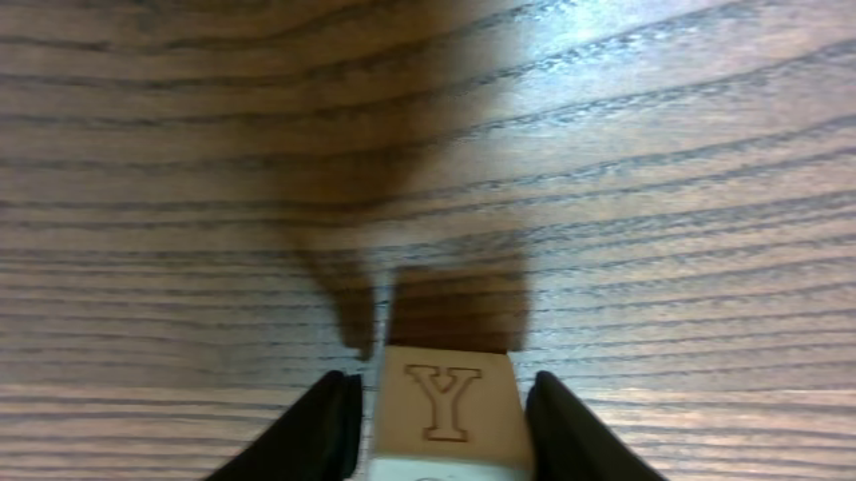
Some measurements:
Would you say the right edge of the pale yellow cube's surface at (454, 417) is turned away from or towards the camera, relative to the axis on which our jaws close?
Away from the camera
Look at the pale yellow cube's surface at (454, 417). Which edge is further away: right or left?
The right edge
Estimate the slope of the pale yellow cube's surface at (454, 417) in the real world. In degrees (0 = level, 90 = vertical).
86°
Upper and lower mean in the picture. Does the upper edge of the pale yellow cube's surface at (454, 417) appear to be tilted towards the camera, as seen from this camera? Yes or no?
No
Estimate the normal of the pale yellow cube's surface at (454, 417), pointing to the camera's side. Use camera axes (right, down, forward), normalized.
(0.15, -0.91, -0.39)
